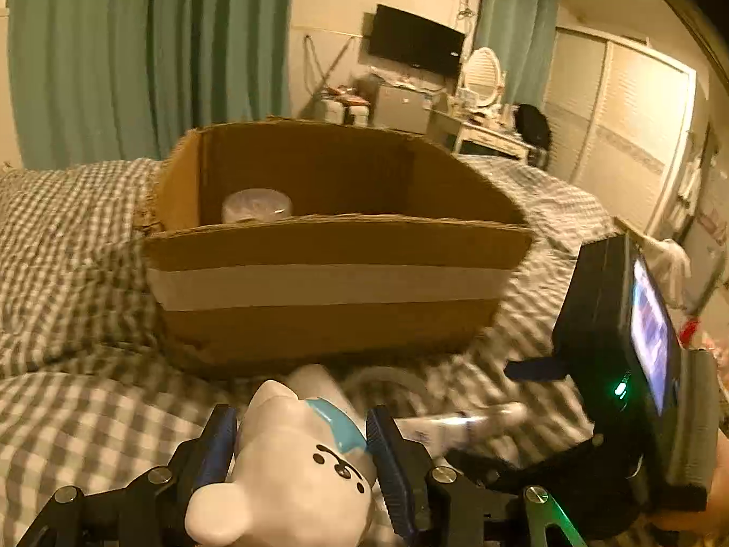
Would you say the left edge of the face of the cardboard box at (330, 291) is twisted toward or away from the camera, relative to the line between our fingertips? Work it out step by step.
Normal (right, down, forward): [0.34, 0.60, -0.73]
Line between the fingertips: [0.98, 0.02, 0.20]
Result: Toward
